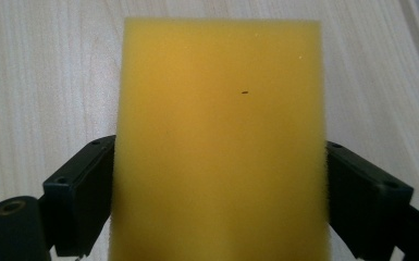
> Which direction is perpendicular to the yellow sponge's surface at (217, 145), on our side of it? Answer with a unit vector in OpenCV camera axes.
x=0.10, y=-0.04, z=-0.99
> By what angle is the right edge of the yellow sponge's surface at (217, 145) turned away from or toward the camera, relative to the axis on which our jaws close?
0 degrees
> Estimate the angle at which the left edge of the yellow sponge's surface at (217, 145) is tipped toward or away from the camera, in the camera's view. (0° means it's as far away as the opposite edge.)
8 degrees toward the camera
